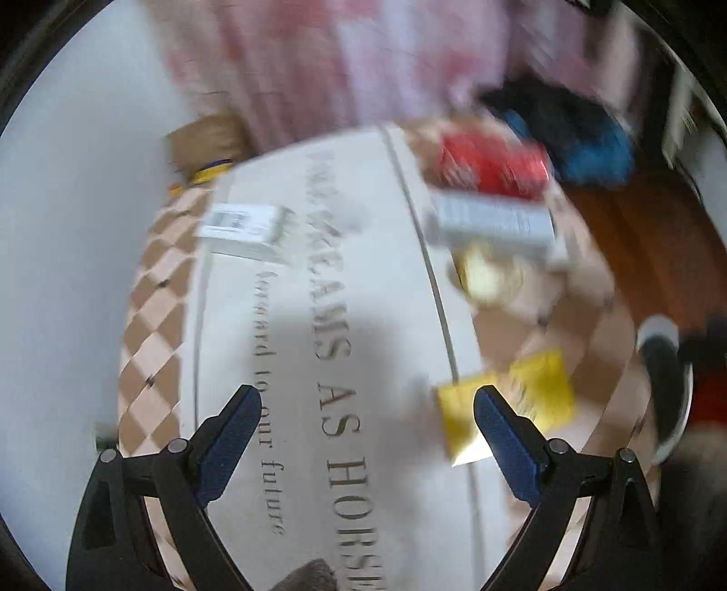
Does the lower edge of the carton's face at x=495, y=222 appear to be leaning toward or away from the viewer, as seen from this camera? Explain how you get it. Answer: Normal (right, down, forward): x=-0.16, y=-0.43, z=-0.89
Result: toward the viewer
